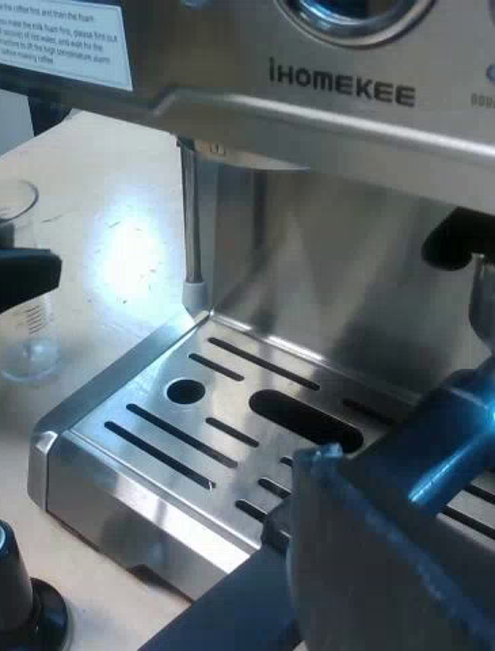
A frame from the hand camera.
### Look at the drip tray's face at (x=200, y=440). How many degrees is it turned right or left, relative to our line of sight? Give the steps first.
Normal (right, down, forward): [-0.02, -0.79, -0.62]
Result: left by 4 degrees

